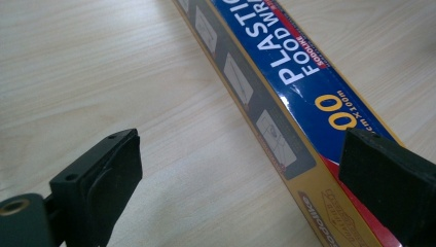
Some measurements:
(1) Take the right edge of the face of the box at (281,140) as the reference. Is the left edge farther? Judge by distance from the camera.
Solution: yes
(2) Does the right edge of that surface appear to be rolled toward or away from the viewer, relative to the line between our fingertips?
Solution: toward
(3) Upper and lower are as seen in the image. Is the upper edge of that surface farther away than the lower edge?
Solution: no
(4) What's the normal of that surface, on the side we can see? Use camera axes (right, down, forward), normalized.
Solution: (-0.88, 0.37, -0.30)
